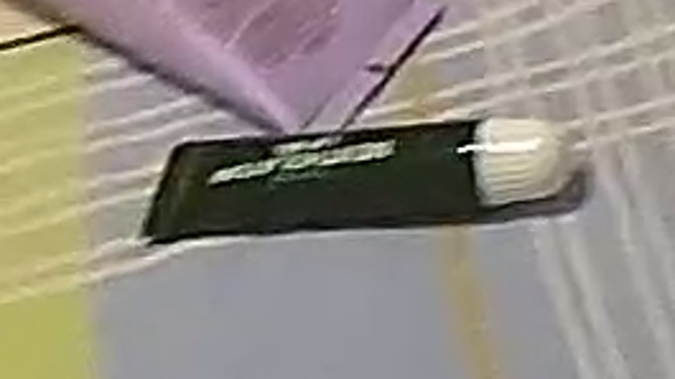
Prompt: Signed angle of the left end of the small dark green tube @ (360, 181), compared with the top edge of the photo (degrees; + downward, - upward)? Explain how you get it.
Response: Ends: left (138, 199); right (583, 162)
Result: 5

